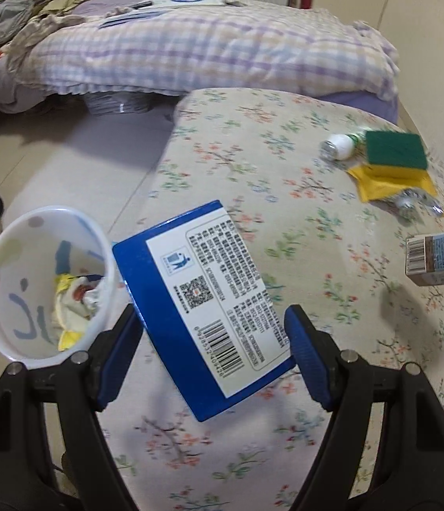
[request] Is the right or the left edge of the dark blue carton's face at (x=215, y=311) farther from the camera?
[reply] right
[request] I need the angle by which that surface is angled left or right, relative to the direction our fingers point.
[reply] 11° right
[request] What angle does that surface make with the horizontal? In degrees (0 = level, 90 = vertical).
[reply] 15°
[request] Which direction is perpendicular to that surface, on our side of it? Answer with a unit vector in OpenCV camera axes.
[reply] x=0.21, y=-0.20, z=-0.96
